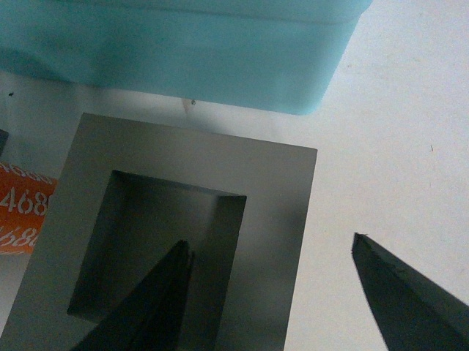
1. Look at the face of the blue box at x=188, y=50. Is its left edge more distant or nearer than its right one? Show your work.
Normal (right, down, forward): x=-0.21, y=0.97, z=-0.11
Result: More distant.
